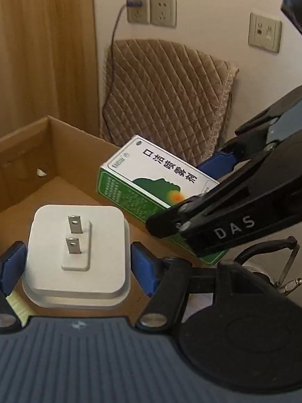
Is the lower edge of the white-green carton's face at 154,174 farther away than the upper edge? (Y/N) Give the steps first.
Normal (right, down, forward): x=0.25, y=-0.59, z=-0.77
Result: N

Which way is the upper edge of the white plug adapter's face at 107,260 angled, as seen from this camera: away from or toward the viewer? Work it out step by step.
Normal (right, down, forward): x=0.10, y=-0.68, z=-0.73
Result: Away

